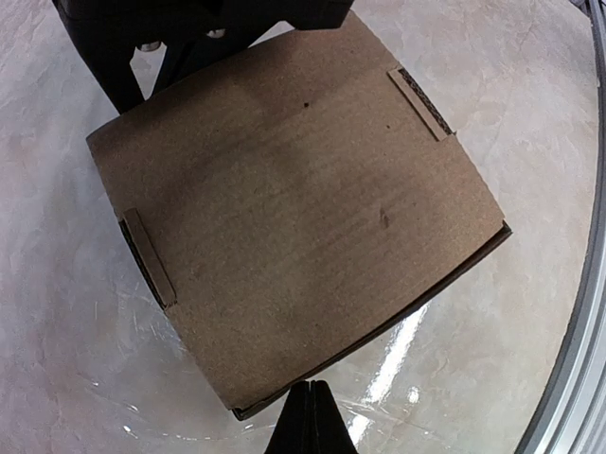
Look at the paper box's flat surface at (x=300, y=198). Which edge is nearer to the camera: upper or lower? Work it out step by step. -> Normal (right, down, forward): [0.05, -0.11, -0.99]
Result: Lower
